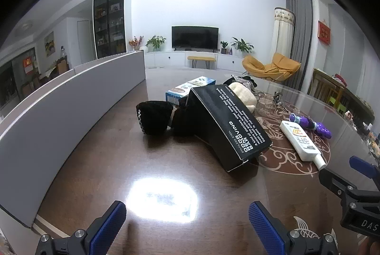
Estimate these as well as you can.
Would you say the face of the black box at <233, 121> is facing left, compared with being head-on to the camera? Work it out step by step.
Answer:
Normal (right, down, forward): [0.13, -0.57, -0.81]
Result: No.
